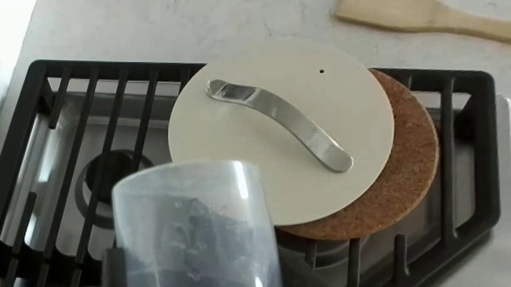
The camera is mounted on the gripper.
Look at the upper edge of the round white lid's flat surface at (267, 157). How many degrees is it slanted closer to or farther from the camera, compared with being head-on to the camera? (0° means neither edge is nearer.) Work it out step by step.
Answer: Normal (right, down, forward): [0.03, -0.49, -0.87]
Result: 28 deg farther from the camera
